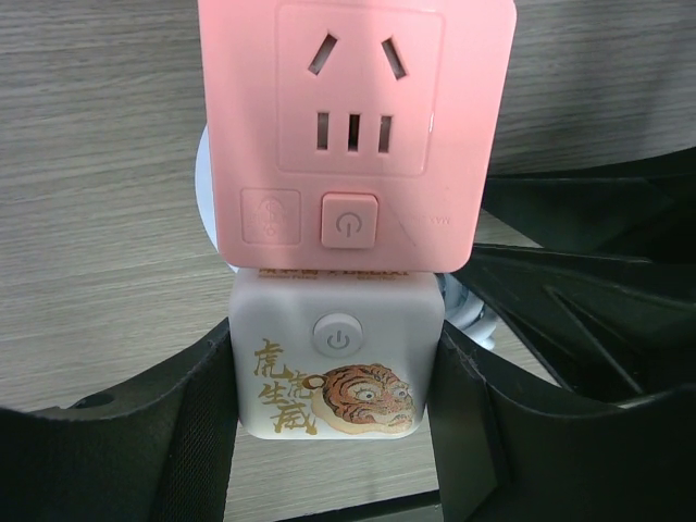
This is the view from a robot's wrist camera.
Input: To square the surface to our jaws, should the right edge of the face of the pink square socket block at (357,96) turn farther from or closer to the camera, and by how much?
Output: turn it 1 degree closer to the camera
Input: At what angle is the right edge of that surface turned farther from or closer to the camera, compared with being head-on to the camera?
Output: 3 degrees farther
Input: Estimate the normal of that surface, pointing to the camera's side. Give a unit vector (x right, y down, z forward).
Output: (0.03, 0.45, -0.89)
